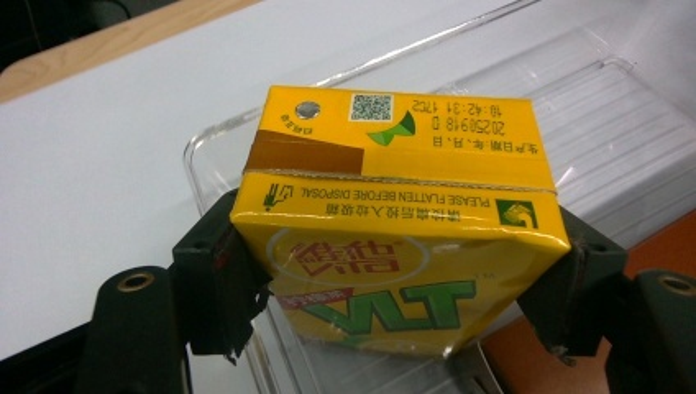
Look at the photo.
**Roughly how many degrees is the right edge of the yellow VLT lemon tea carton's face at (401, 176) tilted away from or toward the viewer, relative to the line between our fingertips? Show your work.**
Normal (right, down, forward): x=-0.01, y=-0.52, z=-0.85
Line between the fingertips: x=1.00, y=0.00, z=0.00
Result: Toward the viewer by 1°

